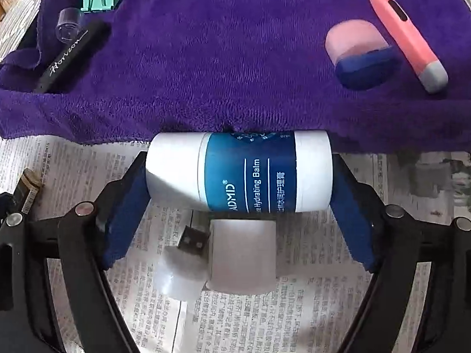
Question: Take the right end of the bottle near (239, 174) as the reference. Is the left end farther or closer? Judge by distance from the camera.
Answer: Farther

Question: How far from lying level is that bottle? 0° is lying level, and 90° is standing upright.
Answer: 1°

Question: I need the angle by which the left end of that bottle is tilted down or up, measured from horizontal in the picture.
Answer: 1° down

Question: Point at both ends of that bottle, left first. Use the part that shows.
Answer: (145, 171) and (332, 169)

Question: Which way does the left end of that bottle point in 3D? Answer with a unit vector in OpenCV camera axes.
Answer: (-0.99, 0.01, 0.16)

